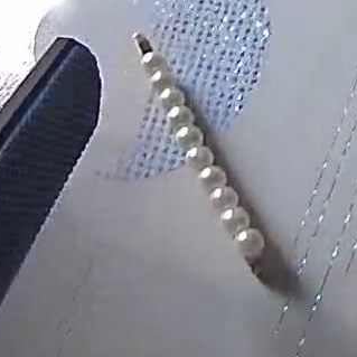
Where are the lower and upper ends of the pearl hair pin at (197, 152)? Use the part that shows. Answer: (263, 268) and (139, 32)
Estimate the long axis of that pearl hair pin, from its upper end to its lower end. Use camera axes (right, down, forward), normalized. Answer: x=0.36, y=0.79, z=-0.49
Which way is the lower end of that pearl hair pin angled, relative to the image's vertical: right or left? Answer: right
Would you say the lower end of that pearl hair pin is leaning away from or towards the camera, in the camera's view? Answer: towards
